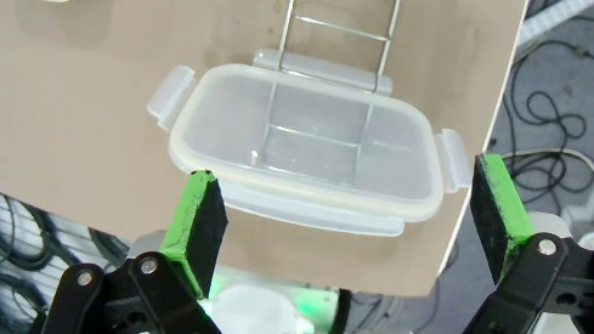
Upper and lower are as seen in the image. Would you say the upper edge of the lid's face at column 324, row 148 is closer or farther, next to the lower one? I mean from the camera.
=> Farther.
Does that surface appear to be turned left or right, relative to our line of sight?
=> Right.
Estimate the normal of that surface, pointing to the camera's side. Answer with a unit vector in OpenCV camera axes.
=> (0.17, -0.78, -0.60)
